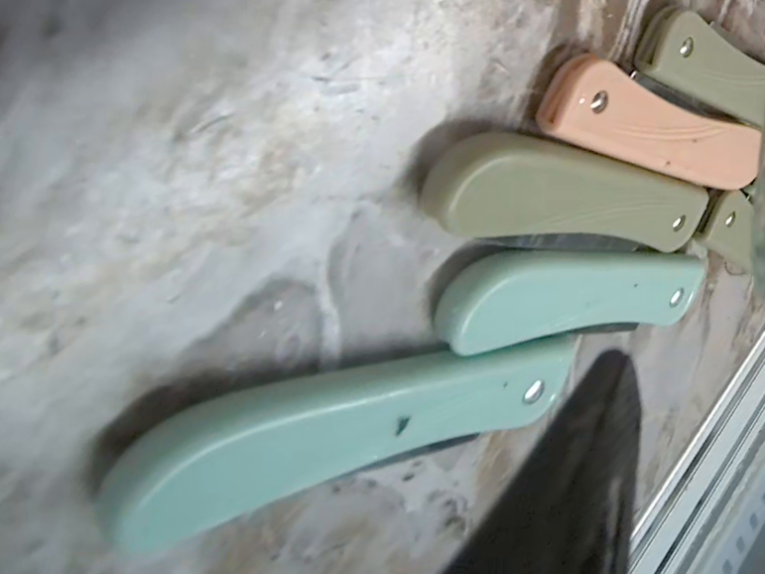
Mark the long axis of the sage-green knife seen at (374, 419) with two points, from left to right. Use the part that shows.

(97, 496) and (577, 362)

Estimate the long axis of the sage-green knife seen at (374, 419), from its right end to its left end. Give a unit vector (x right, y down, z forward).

[-0.84, 0.01, -0.54]

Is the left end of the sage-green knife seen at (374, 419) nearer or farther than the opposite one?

nearer

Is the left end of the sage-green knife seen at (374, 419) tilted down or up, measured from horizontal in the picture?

down

